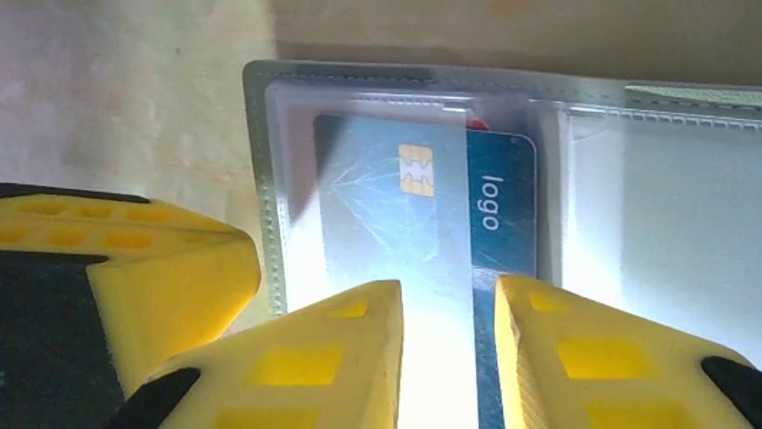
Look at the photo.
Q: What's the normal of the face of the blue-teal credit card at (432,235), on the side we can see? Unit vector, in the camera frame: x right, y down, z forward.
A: [-0.59, 0.37, -0.72]
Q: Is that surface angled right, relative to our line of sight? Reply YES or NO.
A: NO
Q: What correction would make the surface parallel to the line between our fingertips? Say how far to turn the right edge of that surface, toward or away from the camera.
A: turn it 30° away from the camera
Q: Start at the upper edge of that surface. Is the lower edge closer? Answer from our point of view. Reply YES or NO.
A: NO
